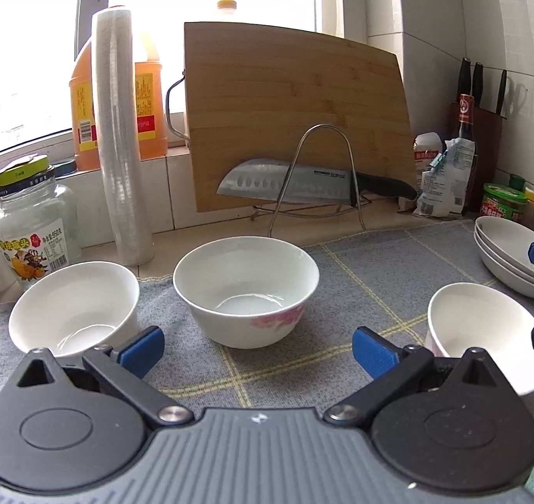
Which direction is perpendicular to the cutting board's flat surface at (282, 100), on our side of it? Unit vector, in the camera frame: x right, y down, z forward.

[0.36, 0.14, -0.92]

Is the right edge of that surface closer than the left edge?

No

